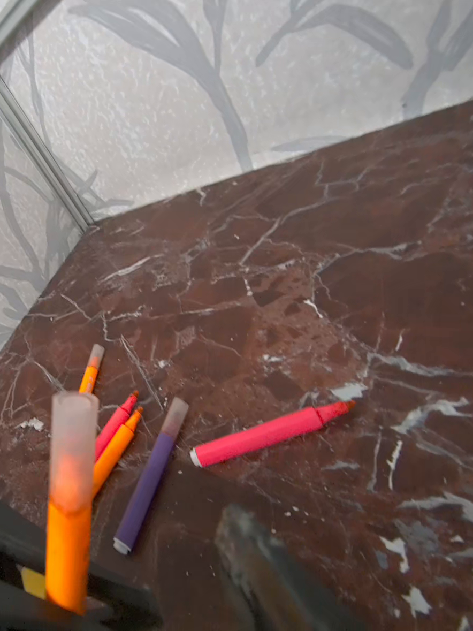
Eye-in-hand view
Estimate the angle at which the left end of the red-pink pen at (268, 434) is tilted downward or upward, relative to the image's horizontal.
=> downward by 19°
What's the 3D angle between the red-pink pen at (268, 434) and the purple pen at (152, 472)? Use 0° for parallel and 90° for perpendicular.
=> 54°
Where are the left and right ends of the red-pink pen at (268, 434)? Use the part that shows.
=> (191, 460) and (356, 403)
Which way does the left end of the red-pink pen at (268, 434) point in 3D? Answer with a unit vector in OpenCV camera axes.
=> (-0.90, 0.44, -0.02)
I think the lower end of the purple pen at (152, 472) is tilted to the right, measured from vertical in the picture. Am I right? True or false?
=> false
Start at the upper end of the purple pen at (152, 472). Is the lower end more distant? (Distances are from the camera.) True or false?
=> false
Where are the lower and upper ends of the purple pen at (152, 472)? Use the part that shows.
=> (119, 552) and (182, 400)
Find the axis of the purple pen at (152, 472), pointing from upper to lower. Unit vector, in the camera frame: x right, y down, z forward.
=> (-0.28, 0.75, -0.60)
